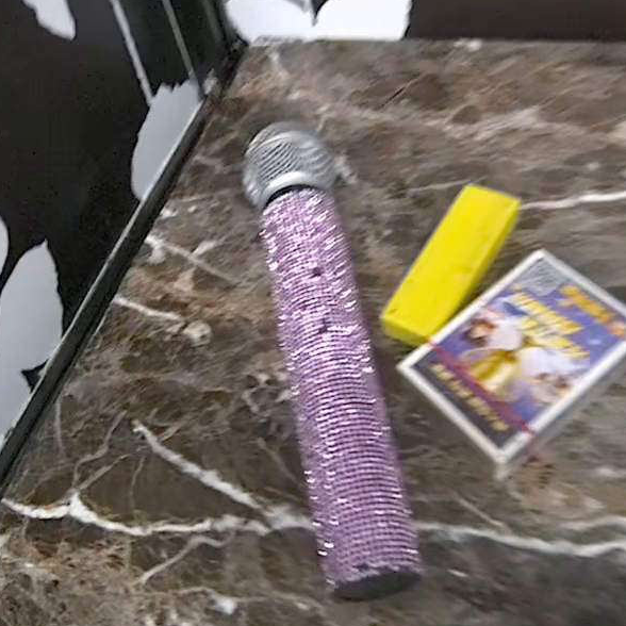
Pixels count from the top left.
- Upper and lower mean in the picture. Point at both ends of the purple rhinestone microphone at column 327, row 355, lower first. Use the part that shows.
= column 376, row 596 and column 279, row 122
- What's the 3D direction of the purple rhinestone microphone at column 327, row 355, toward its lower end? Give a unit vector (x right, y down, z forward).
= [0.17, 0.79, -0.59]
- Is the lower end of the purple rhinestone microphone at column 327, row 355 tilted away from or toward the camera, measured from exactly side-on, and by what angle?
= Toward by 36°.
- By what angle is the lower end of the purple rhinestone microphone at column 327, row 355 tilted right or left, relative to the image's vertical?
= Right by 12°.
